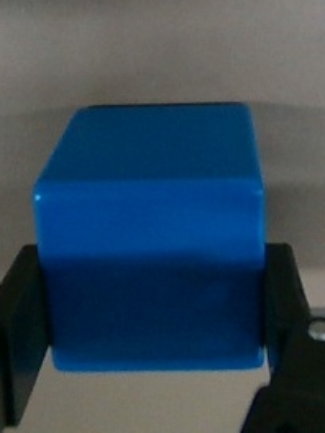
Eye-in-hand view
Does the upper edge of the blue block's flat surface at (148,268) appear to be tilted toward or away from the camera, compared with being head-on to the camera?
toward the camera
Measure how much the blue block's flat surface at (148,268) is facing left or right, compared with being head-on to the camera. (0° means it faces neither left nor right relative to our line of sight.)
left by 6°
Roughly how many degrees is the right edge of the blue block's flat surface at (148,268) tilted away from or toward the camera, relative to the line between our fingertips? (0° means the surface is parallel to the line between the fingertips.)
toward the camera by 2°
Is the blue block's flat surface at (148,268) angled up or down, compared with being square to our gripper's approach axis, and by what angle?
down by 3°
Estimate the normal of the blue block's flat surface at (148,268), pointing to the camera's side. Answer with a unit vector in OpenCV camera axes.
(-0.07, 0.42, -0.90)
